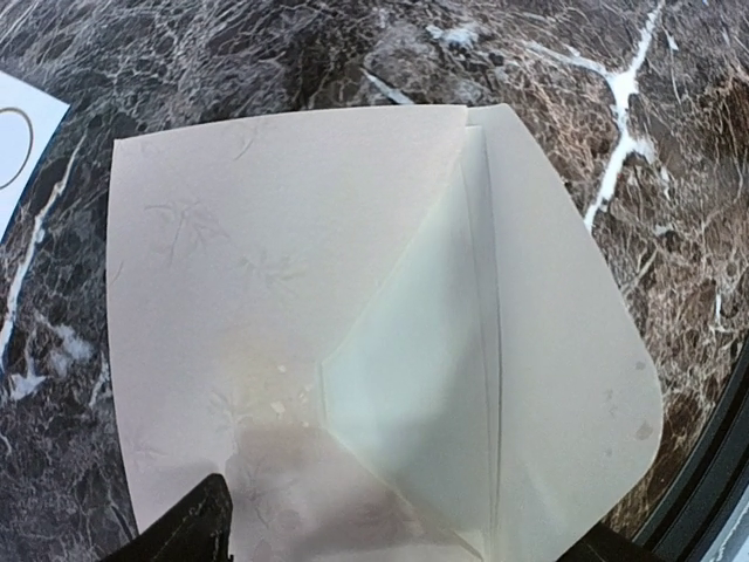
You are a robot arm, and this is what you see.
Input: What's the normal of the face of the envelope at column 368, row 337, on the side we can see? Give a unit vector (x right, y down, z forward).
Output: [0.07, -0.11, -0.99]
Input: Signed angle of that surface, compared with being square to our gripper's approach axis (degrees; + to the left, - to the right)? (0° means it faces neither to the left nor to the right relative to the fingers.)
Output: -4
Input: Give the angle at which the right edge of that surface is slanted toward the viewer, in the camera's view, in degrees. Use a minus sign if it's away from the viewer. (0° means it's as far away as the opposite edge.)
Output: -3
